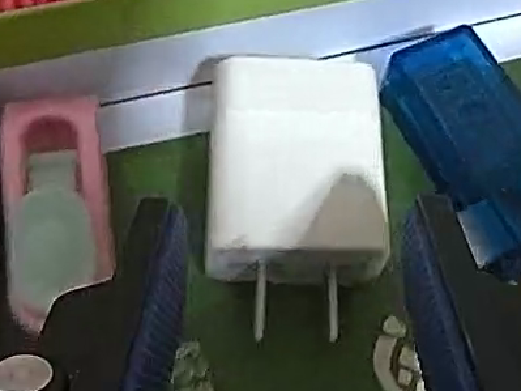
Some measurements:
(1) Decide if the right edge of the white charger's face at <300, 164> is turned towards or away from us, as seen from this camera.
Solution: away from us
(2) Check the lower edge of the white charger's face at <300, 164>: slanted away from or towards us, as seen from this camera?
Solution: towards us
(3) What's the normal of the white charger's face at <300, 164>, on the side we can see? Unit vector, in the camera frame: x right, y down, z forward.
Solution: x=0.09, y=-0.39, z=-0.92
